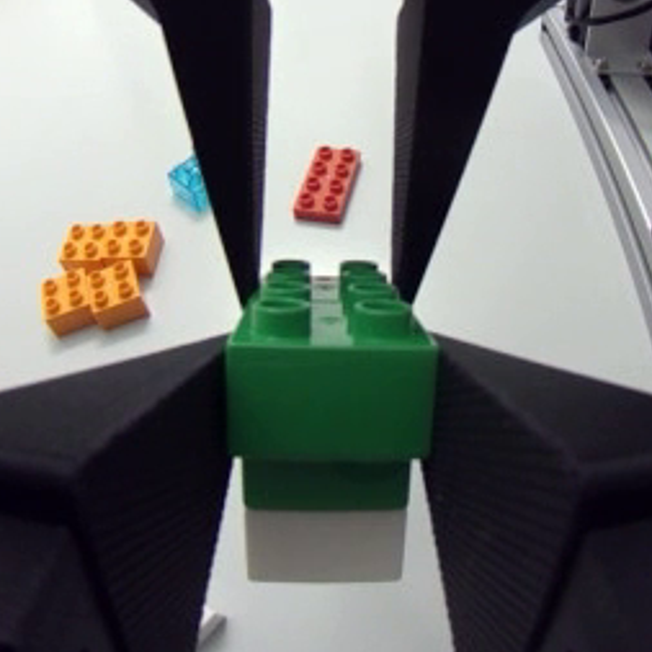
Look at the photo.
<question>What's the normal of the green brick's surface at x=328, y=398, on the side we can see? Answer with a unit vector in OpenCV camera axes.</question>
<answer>(0.00, 0.26, -0.96)</answer>
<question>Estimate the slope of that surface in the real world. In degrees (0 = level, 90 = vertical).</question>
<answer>49 degrees</answer>
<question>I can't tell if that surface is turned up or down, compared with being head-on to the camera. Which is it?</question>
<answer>down</answer>
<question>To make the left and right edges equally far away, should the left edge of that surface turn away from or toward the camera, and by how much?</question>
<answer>0 degrees</answer>
